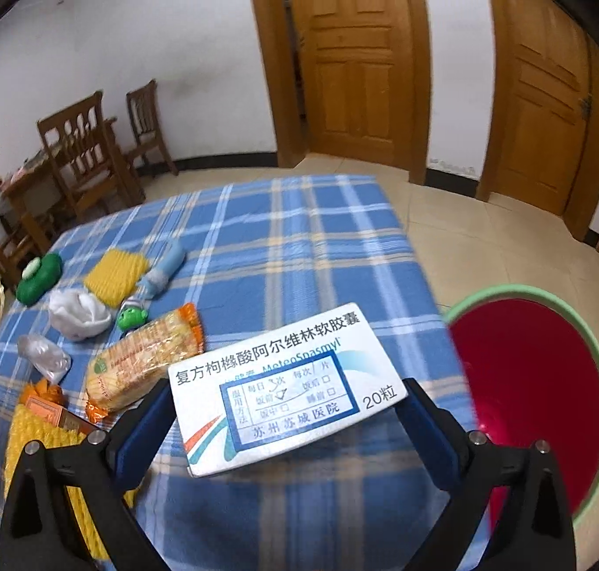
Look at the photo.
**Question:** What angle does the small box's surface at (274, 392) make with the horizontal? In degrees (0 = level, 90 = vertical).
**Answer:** 7°

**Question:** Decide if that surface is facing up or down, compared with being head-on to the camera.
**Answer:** up

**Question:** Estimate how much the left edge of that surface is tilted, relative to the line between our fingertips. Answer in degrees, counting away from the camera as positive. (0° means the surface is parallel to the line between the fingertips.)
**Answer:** 3

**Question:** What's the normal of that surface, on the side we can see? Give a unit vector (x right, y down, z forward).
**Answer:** x=-0.01, y=-0.64, z=-0.77

